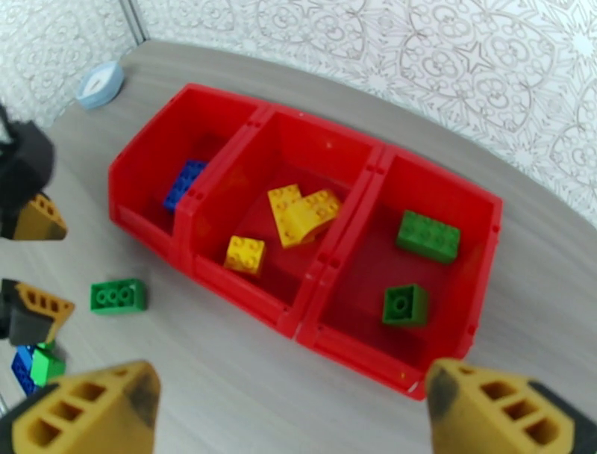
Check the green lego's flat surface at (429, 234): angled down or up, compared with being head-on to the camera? Up
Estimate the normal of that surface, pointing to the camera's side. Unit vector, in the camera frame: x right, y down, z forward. [-0.10, -0.38, -0.92]
